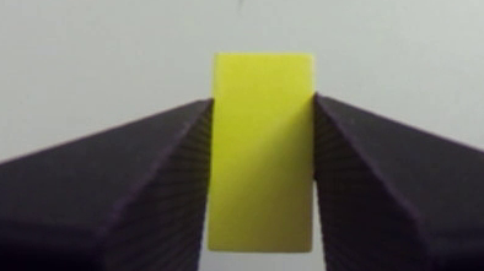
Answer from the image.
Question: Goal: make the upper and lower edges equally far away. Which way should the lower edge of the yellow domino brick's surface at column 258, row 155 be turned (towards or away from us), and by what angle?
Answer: Turn it 3° towards us

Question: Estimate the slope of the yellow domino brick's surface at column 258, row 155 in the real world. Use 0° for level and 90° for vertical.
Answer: 10°

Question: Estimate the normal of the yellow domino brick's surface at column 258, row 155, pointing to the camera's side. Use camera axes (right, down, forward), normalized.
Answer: x=-0.02, y=0.02, z=-1.00

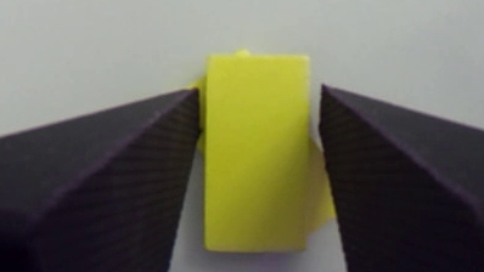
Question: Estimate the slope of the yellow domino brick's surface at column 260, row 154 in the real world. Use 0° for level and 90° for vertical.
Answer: 6°

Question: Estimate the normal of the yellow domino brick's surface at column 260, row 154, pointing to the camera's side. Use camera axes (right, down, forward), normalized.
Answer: x=0.01, y=0.19, z=-0.98

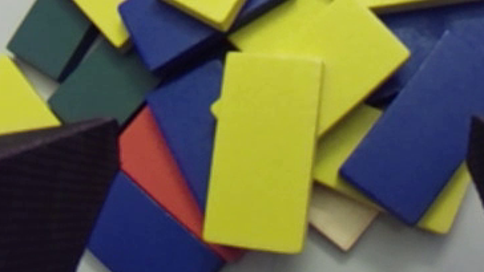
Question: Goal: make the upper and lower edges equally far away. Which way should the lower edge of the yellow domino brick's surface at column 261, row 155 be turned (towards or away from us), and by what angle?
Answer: Turn it 4° away from us

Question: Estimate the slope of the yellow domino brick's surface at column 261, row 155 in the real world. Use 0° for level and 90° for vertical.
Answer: 6°

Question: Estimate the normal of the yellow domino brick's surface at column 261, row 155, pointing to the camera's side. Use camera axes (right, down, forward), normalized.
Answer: x=-0.20, y=-0.11, z=-0.97

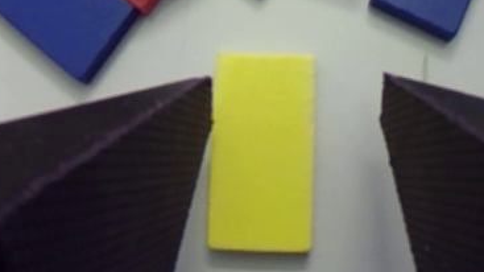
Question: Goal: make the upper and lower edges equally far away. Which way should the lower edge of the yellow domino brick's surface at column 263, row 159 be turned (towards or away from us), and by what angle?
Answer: Turn it 3° away from us

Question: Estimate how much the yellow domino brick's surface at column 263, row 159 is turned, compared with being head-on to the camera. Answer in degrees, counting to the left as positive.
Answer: 2

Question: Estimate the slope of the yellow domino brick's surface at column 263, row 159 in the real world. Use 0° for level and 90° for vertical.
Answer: 1°

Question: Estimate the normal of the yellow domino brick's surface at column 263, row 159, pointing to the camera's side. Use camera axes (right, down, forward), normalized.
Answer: x=-0.07, y=-0.09, z=-0.99

